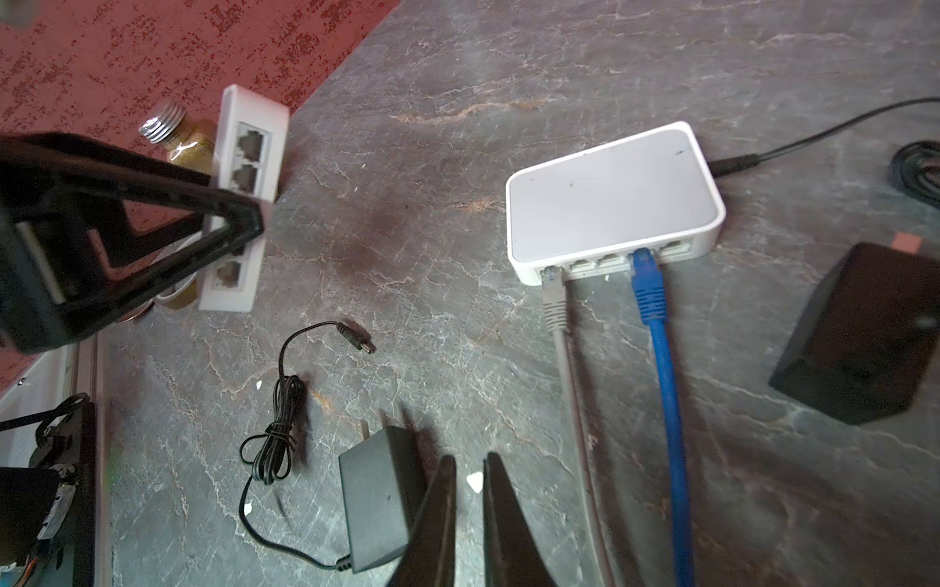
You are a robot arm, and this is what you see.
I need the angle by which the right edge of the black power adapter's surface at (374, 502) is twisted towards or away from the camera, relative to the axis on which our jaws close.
towards by 24°
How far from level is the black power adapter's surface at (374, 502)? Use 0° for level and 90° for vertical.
1°
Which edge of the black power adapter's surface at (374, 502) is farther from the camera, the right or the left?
left
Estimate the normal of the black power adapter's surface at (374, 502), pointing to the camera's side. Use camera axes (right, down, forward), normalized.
(-0.38, -0.43, -0.82)
